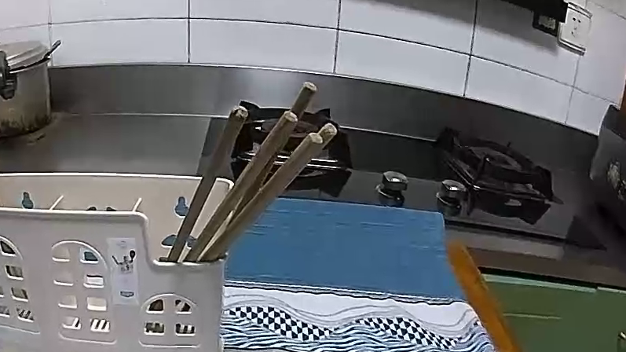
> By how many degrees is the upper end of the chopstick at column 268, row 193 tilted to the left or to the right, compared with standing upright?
29° right
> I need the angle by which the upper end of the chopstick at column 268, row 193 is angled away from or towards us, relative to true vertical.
21° towards
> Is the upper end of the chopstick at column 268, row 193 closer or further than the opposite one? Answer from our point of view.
Closer
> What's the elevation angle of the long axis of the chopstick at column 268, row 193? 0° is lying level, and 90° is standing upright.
56°
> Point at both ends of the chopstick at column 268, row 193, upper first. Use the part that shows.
column 332, row 124 and column 203, row 264
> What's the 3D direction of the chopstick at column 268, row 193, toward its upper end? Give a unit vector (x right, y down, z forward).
[0.58, -0.58, -0.57]
